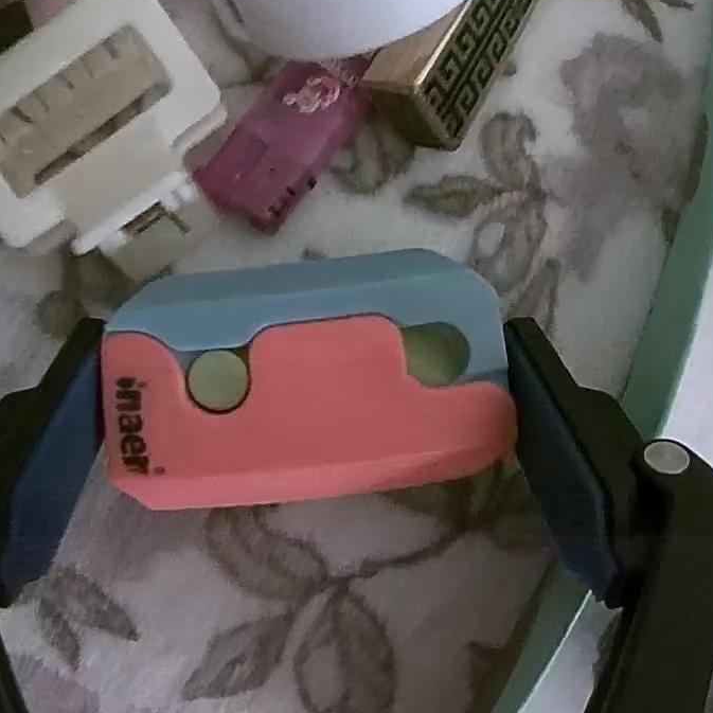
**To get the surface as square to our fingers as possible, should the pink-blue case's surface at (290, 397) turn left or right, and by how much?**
turn it right by 3°

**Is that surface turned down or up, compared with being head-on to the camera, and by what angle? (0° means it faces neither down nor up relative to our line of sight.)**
up by 2°

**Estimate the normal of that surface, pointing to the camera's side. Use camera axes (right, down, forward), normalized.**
x=0.05, y=-0.10, z=-0.99

